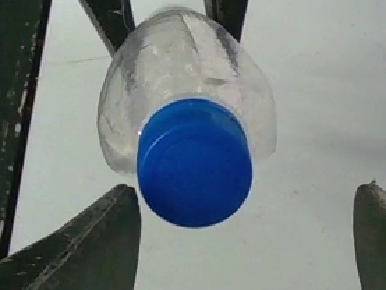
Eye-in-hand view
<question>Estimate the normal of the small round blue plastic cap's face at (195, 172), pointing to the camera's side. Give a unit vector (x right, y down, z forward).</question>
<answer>[0.04, 0.31, -0.95]</answer>
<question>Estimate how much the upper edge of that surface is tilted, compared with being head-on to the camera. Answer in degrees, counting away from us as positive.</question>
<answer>-21</answer>
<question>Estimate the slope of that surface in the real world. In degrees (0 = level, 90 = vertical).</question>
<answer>38 degrees.</answer>
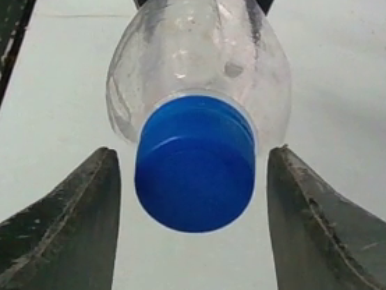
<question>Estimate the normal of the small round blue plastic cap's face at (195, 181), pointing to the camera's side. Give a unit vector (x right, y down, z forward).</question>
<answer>[0.00, 0.43, -0.90]</answer>
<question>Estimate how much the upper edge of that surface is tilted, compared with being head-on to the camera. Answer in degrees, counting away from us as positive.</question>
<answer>-29</answer>
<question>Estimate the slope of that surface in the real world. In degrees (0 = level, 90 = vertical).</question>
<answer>40 degrees.</answer>
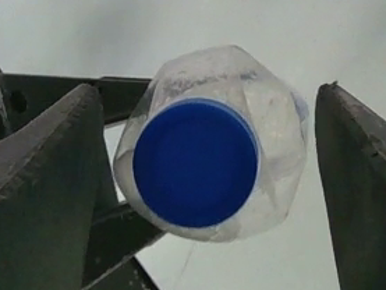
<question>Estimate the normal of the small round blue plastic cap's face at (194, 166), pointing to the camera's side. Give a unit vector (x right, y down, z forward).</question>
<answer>[-0.19, 0.07, -0.98]</answer>
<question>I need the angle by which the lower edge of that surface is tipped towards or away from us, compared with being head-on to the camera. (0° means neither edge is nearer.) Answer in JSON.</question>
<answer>{"direction": "away", "degrees": 6}</answer>
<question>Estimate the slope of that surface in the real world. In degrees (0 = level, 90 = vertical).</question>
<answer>27 degrees.</answer>
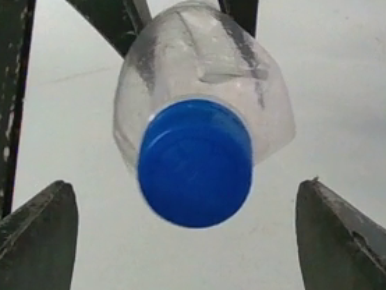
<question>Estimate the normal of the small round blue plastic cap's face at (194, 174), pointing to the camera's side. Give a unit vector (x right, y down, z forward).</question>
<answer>[-0.05, 0.24, -0.97]</answer>
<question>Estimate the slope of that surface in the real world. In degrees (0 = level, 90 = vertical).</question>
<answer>34 degrees.</answer>
